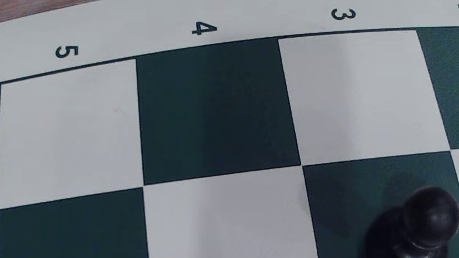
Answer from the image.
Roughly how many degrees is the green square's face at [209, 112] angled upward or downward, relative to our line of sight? Upward by 29 degrees.
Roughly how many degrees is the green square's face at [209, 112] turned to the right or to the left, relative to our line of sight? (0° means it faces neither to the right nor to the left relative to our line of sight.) To the left by 4 degrees.
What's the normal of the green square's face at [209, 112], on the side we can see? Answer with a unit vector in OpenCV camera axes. [-0.03, -0.47, -0.88]
